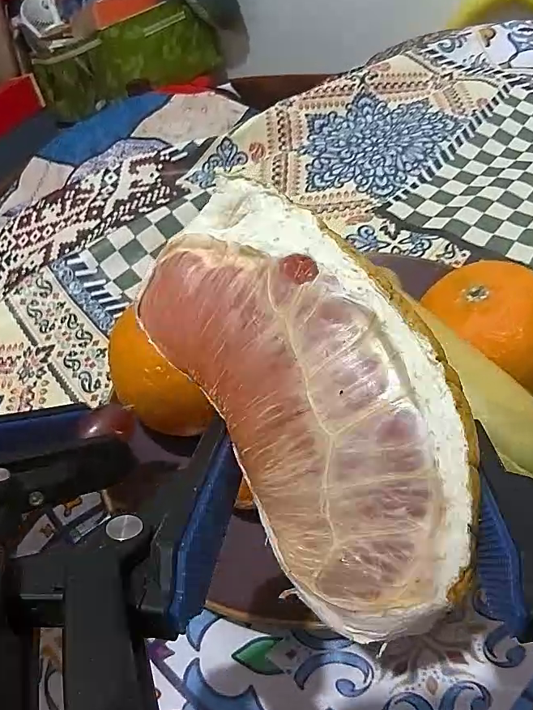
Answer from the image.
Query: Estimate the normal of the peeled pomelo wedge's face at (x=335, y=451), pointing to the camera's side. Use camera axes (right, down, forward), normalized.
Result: x=-0.55, y=-0.12, z=-0.83
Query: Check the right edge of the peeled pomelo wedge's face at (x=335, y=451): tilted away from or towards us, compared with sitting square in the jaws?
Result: Towards.
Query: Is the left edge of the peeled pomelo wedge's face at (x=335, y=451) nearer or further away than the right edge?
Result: Further away.
